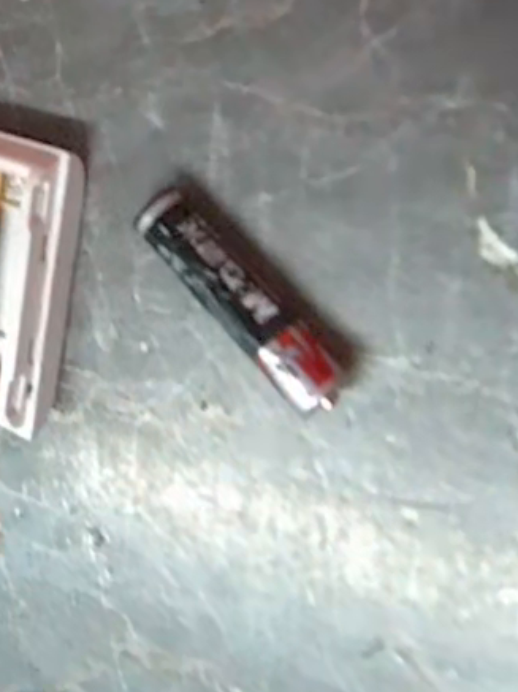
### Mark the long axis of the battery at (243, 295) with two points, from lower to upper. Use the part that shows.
(335, 403) and (157, 195)

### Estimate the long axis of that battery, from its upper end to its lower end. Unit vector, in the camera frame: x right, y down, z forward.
[0.63, 0.75, -0.21]

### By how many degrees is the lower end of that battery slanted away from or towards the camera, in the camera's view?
towards by 14°

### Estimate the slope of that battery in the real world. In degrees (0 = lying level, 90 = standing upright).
4°

